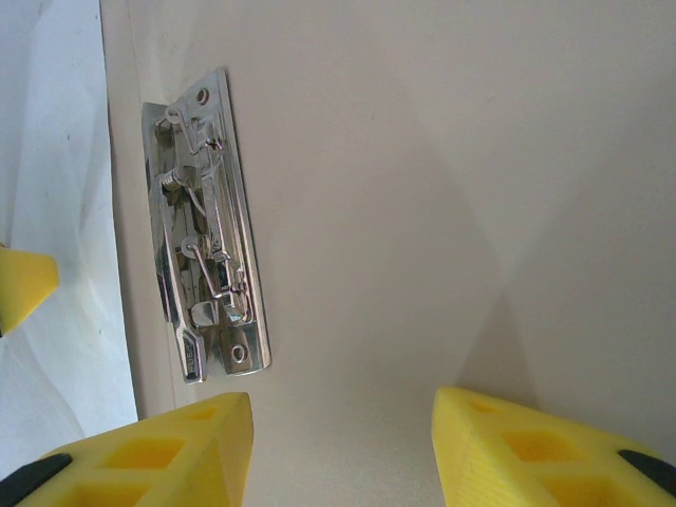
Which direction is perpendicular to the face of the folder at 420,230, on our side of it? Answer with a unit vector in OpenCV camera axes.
x=-0.56, y=-0.03, z=-0.83
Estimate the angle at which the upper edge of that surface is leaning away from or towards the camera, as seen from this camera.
5° away.
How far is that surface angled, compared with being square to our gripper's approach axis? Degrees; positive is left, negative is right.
37
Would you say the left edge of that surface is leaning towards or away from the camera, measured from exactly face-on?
Away.
